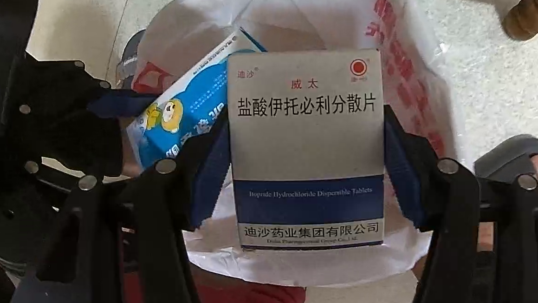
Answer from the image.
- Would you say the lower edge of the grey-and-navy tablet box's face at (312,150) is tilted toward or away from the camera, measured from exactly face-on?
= Away from the camera
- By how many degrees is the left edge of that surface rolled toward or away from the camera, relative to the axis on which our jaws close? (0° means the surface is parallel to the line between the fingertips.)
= Away from the camera by 1°
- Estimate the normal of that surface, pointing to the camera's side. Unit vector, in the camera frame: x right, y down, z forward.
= x=-0.15, y=0.17, z=-0.98
